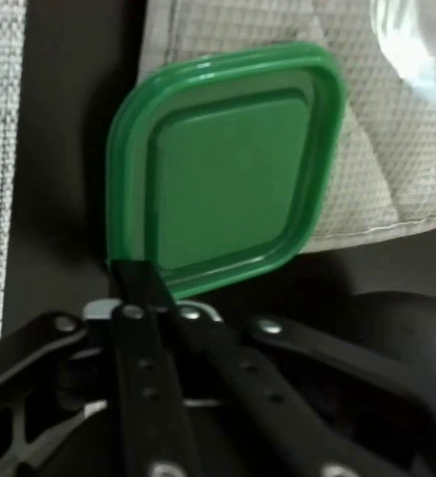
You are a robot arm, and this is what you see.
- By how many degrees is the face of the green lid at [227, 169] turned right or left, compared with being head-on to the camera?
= Right by 40 degrees
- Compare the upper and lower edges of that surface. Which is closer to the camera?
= The upper edge
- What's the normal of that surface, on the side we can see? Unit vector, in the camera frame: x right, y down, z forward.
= x=0.59, y=0.42, z=-0.69
